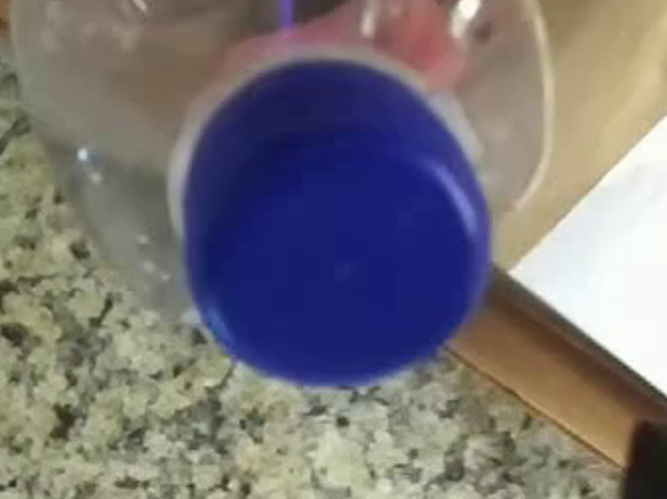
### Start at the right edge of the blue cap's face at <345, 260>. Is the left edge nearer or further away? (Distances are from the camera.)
nearer

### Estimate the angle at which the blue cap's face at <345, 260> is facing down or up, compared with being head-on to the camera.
23° down

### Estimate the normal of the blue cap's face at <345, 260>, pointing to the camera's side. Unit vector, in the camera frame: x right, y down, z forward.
(0.15, 0.39, -0.91)

